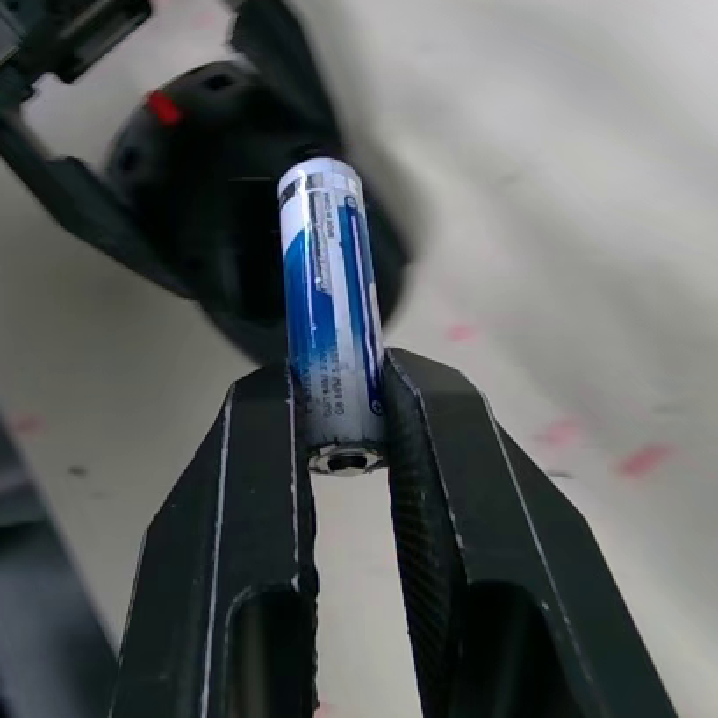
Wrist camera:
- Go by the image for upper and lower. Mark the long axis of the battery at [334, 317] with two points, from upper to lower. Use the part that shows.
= [317, 158] and [350, 475]
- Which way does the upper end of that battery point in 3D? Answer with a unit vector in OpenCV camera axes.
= (-0.10, -0.83, 0.55)
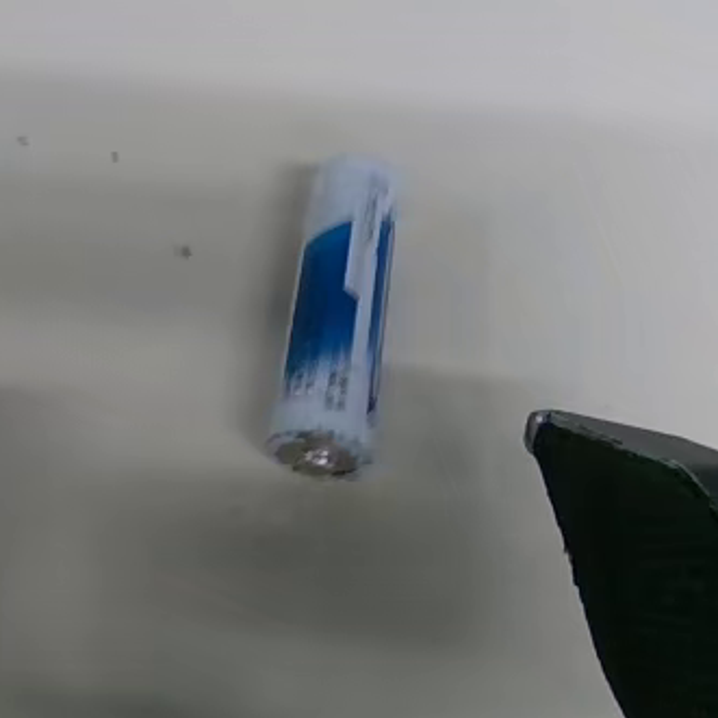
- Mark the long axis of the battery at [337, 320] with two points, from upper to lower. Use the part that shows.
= [357, 159] and [317, 475]
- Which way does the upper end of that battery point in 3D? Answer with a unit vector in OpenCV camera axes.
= (0.09, -0.87, 0.49)
